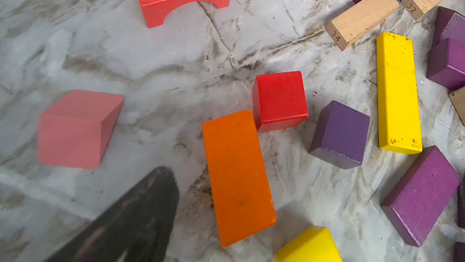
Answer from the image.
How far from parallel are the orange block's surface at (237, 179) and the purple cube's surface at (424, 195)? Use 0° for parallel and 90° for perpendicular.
1 deg.

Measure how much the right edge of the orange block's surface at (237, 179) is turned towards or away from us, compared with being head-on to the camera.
2 deg away from us.

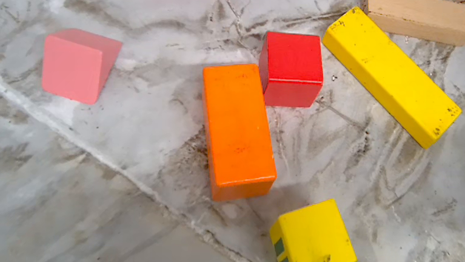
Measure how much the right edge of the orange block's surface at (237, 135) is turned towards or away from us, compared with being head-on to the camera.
8 deg away from us.

